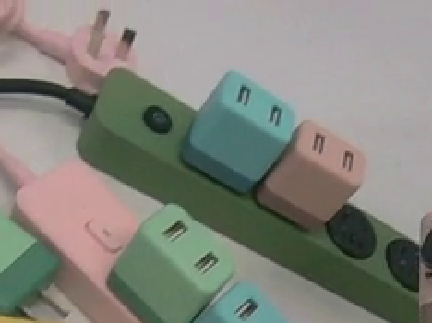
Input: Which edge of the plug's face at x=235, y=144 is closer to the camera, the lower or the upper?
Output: The upper edge.
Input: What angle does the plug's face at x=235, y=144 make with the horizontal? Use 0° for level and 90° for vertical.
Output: 90 degrees.
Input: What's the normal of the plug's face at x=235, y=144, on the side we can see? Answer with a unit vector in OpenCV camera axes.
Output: [-0.20, 0.65, -0.73]
